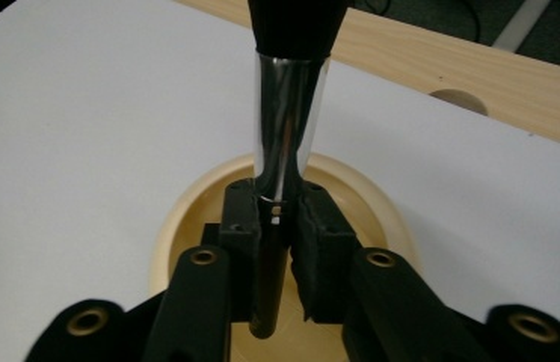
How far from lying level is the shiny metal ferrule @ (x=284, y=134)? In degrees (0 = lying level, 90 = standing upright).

67°.

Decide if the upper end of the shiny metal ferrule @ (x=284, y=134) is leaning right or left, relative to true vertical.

Right.

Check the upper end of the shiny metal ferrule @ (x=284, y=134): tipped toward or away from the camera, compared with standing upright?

Away from the camera.

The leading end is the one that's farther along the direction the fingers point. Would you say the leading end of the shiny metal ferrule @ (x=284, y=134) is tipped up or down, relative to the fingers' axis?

Down.

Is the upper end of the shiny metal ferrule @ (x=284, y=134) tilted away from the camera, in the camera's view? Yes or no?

No.

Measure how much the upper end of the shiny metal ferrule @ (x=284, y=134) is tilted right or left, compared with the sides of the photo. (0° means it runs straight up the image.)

6° right.

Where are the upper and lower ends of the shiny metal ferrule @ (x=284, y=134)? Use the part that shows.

(x=293, y=55) and (x=276, y=209)

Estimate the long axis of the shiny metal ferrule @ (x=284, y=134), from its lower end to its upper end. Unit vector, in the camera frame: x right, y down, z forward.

(0.09, -0.76, -0.65)

